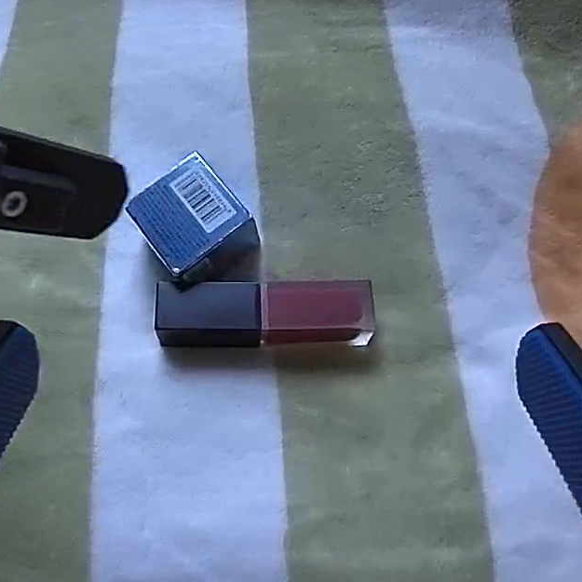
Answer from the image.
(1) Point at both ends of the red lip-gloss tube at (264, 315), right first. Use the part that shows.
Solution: (374, 308) and (154, 318)
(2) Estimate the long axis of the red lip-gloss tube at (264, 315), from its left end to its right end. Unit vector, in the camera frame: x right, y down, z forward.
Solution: x=1.00, y=-0.05, z=0.06
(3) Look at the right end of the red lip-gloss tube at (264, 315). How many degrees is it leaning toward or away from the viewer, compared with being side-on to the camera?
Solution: 1° away
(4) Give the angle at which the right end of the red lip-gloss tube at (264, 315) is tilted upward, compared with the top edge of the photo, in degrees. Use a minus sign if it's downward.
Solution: 3
